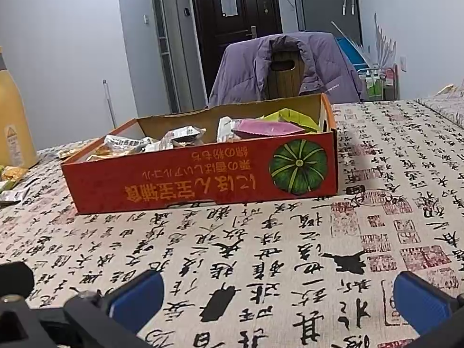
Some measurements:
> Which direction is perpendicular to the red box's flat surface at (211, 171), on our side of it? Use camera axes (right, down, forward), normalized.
(-0.18, 0.43, -0.88)
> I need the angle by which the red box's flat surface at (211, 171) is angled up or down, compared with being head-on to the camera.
26° down
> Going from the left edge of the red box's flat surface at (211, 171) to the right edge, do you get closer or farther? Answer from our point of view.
Closer
